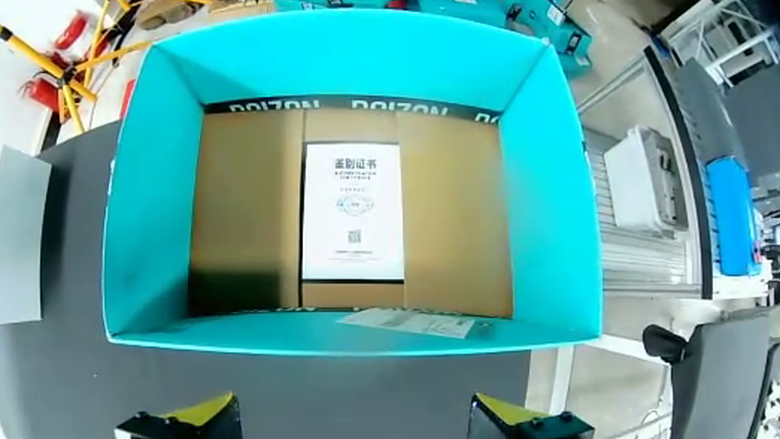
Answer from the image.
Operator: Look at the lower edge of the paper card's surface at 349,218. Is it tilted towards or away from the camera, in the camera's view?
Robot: Towards
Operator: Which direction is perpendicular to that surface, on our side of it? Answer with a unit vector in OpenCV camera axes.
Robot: x=0.11, y=-0.20, z=-0.97
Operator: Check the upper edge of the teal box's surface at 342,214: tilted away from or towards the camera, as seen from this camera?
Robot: Away
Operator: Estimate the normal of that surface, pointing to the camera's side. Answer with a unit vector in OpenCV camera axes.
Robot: x=0.11, y=-0.20, z=-0.97
